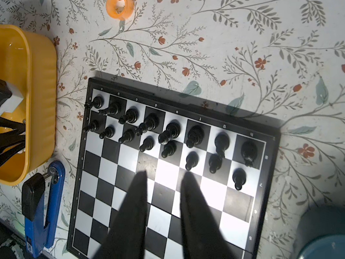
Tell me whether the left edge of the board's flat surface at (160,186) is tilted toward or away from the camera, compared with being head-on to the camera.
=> Away.
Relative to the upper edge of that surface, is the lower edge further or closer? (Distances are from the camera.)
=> Further.
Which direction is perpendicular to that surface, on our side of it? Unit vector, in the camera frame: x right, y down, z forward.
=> [-0.35, 0.27, -0.90]
